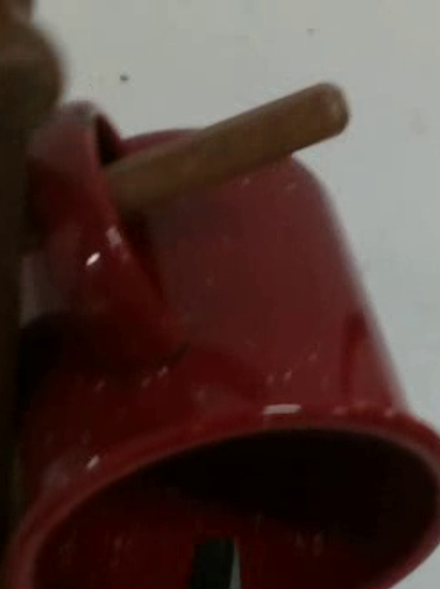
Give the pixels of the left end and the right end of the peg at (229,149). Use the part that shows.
(111,193) and (348,104)
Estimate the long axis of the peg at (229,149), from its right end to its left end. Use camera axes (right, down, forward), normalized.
(-0.93, 0.34, 0.14)
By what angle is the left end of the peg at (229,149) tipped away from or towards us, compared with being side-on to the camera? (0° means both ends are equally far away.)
away by 5°
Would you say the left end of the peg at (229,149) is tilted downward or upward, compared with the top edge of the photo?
down
